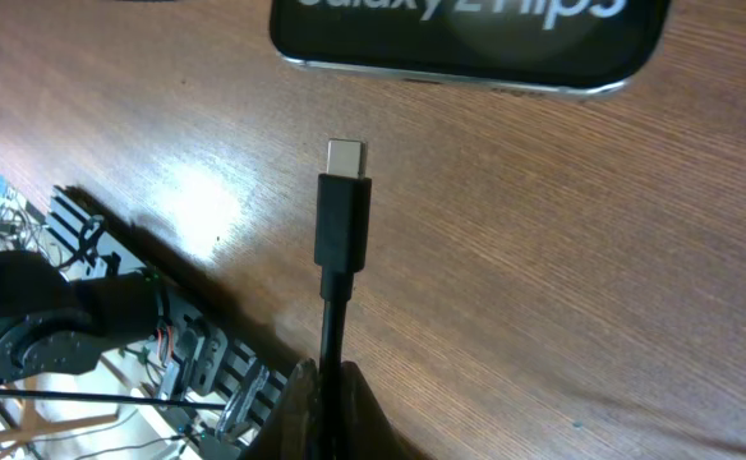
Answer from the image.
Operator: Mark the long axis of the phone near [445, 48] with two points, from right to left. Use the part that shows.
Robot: [651, 62] and [270, 37]
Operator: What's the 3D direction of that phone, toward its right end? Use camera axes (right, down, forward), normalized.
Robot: [0.93, 0.23, -0.28]
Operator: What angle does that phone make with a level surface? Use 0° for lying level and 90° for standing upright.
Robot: 6°
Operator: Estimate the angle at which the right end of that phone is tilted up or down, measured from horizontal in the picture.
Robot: 4° down
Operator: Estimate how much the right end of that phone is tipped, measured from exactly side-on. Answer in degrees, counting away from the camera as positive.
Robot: -13
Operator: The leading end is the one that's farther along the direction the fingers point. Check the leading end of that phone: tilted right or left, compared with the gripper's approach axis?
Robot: left
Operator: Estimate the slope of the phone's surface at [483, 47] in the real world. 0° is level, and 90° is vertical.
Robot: 6°
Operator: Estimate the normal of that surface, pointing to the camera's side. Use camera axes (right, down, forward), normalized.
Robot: [-0.30, 0.07, -0.95]
